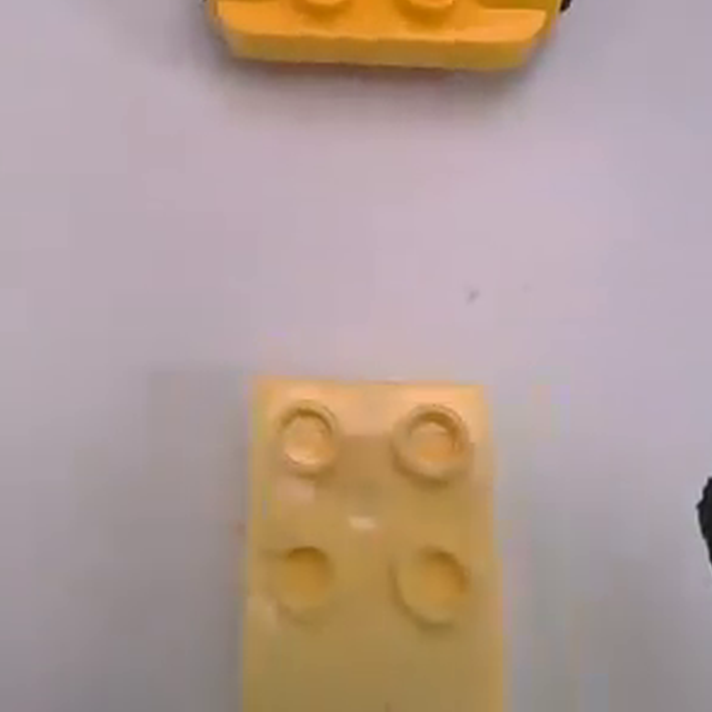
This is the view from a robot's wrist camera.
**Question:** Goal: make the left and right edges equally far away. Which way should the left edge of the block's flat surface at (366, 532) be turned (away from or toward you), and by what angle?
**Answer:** 0 deg

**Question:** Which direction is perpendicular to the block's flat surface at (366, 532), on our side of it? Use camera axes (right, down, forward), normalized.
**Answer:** (-0.01, -0.12, -0.99)

